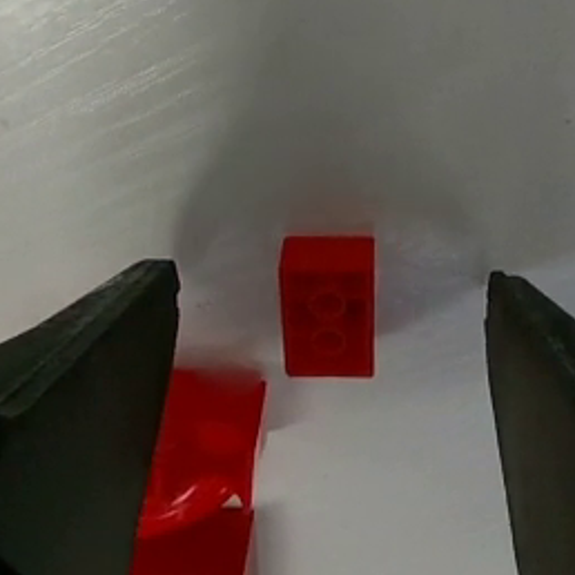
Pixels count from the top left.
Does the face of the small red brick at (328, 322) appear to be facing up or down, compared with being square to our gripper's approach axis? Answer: up
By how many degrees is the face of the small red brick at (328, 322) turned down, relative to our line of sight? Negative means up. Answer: 34
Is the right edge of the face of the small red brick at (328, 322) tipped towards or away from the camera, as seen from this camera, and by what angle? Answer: 1 degree towards
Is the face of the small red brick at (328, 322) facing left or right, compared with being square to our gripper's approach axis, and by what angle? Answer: 1 degree right
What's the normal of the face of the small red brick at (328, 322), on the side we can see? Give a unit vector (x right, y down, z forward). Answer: x=-0.06, y=0.53, z=-0.85
